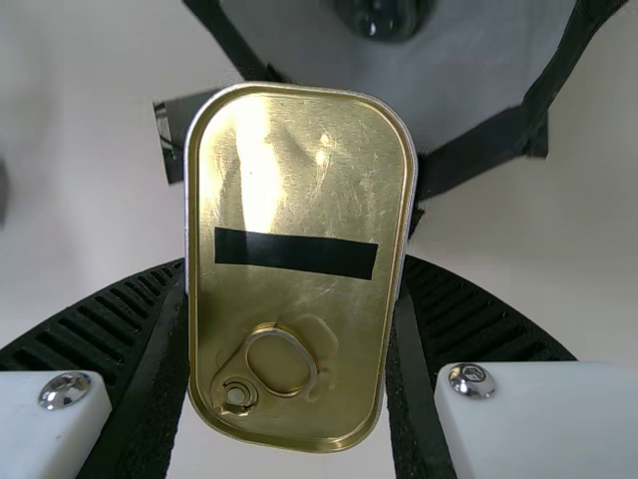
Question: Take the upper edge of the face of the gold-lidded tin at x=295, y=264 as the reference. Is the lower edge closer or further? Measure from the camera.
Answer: further

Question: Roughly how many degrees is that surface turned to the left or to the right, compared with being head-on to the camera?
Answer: left by 7 degrees

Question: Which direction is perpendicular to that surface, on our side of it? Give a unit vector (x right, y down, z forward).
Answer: x=-0.07, y=0.16, z=-0.98

